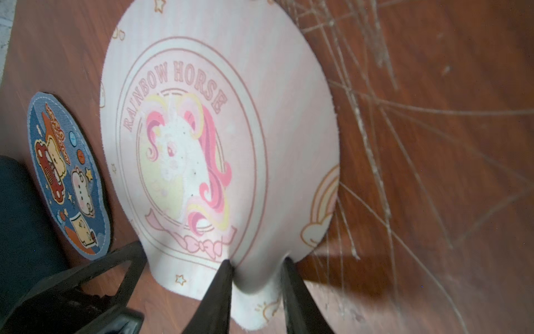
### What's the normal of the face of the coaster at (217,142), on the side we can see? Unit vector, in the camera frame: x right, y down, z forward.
[-0.43, 0.22, -0.87]

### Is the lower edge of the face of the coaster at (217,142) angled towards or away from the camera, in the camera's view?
away

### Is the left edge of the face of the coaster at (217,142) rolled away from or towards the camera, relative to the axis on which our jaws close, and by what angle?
28° away

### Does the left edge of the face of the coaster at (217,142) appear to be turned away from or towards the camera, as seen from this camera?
away

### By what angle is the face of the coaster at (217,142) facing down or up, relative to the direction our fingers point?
12° up

